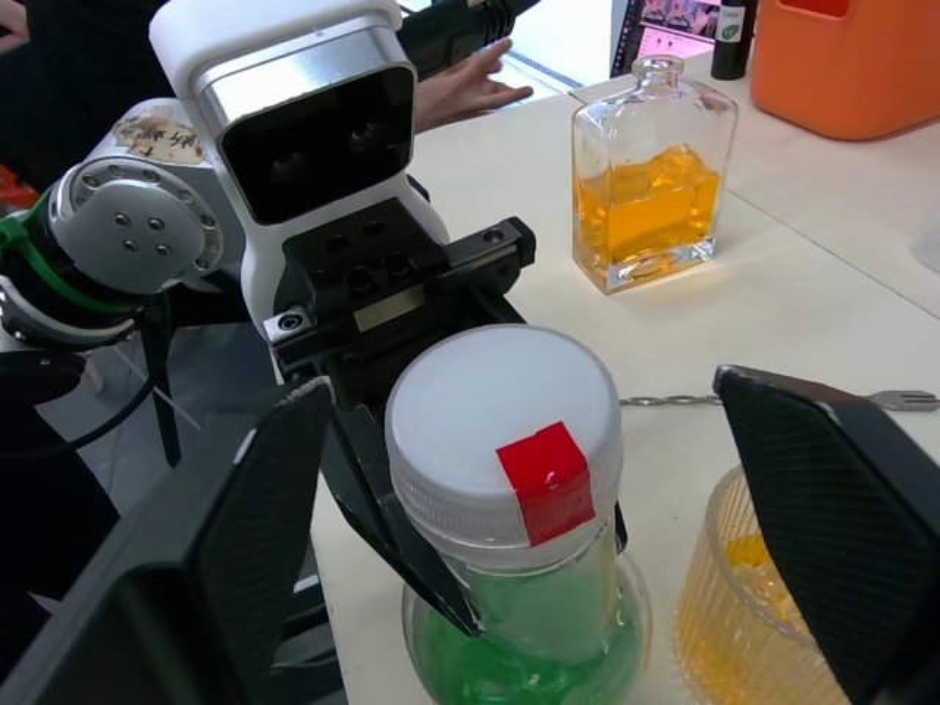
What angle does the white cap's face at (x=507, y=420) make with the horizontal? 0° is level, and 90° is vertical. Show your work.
Normal (right, down, forward): x=-0.15, y=-0.73, z=-0.67
Up: x=-0.11, y=-0.72, z=-0.69
Result: 3 deg.
